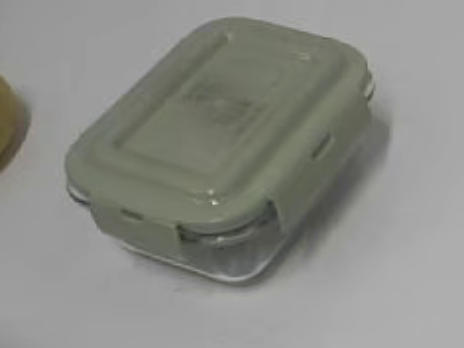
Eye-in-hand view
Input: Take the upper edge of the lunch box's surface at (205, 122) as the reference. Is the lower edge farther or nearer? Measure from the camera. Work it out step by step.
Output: Normal (right, down, forward): x=-0.20, y=-0.75, z=-0.63
Result: nearer
